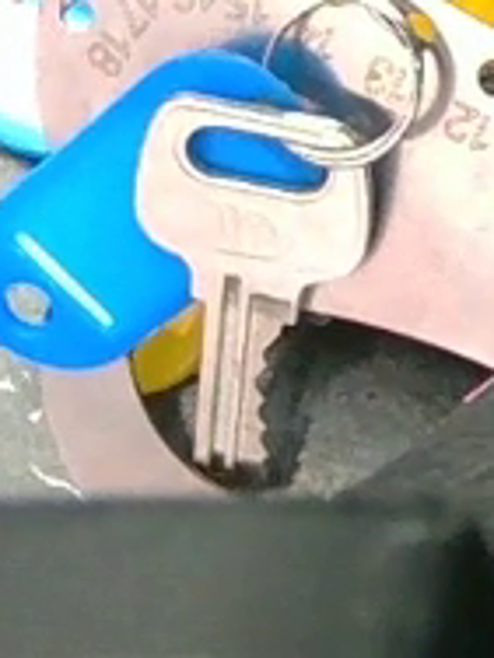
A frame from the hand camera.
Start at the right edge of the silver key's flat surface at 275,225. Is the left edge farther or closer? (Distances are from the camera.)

farther

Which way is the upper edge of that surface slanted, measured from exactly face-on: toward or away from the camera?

toward

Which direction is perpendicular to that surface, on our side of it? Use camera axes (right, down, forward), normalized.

(-0.31, 0.61, -0.73)

